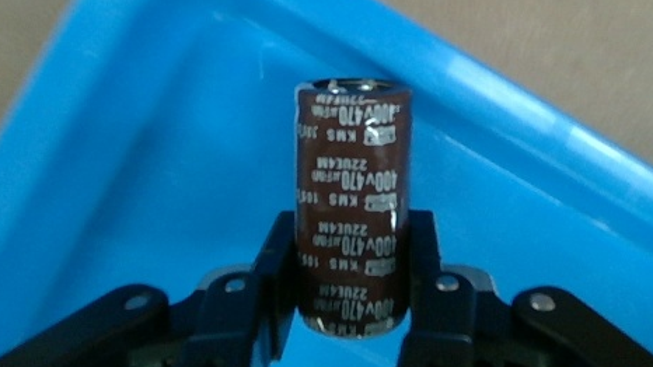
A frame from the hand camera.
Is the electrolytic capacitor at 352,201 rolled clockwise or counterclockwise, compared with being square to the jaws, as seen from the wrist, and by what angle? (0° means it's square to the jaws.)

0 deg

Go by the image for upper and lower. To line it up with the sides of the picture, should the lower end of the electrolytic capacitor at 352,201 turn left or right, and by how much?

turn it 1 deg left

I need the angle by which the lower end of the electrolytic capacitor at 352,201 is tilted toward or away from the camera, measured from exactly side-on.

19 deg away

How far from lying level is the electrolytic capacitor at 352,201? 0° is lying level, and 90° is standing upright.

1 deg

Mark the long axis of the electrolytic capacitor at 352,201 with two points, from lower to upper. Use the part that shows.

355,338 and 349,79

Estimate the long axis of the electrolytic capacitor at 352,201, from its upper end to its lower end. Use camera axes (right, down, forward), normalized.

[0.03, 0.96, 0.28]

